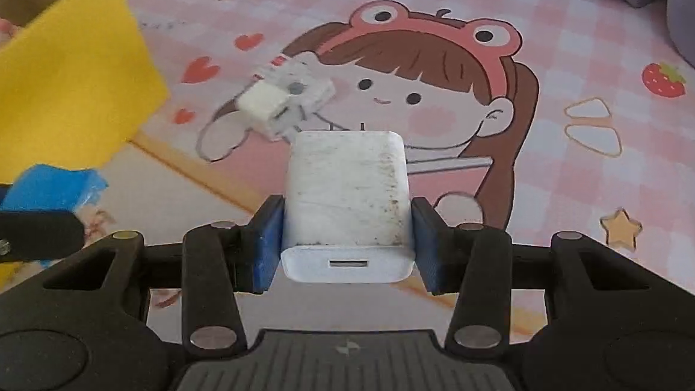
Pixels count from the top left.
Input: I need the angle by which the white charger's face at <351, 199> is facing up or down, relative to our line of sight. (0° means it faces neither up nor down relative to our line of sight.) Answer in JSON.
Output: {"direction": "up", "degrees": 32}
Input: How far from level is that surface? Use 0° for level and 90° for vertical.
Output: 7°
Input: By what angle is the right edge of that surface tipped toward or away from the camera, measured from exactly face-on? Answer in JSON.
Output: {"direction": "none", "degrees": 0}
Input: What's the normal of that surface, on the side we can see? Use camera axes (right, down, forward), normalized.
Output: [-0.01, -0.54, -0.84]
